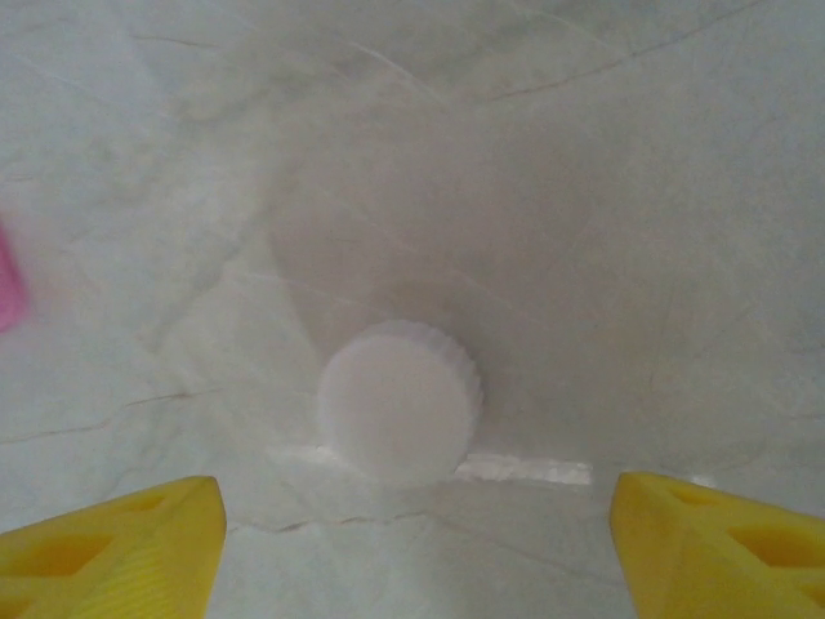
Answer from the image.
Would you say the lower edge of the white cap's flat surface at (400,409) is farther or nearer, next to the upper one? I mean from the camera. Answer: farther
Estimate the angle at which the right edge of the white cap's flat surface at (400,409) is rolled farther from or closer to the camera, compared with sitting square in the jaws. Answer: closer to the camera by 16°
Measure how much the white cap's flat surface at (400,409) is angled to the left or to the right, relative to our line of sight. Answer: to the left by 18°
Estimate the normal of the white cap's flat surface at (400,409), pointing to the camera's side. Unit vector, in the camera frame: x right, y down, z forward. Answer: x=-0.27, y=0.18, z=-0.95
